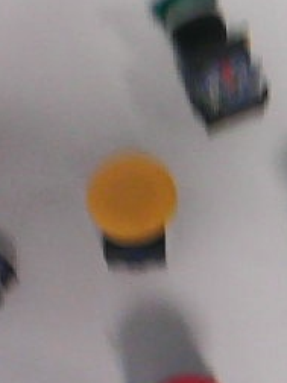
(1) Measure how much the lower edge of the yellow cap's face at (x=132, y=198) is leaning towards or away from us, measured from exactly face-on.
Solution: towards us by 21 degrees
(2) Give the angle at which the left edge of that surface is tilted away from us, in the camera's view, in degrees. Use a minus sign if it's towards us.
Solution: 1
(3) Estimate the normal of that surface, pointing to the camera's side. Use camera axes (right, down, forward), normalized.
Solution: [0.00, -0.37, -0.93]
